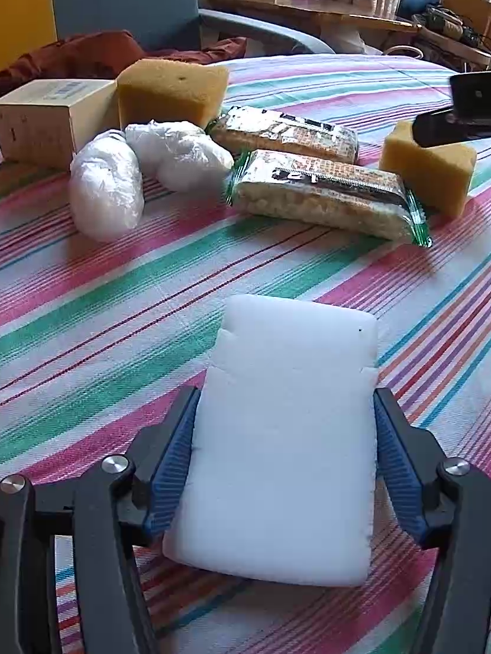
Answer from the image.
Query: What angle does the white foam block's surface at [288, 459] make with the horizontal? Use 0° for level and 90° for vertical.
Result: 5 degrees.
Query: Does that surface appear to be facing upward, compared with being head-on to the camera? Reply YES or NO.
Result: YES
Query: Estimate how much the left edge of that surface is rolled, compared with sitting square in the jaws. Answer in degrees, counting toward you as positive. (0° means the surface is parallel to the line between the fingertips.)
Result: 1
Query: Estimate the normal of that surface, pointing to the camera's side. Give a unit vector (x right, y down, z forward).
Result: x=-0.06, y=-0.56, z=-0.83
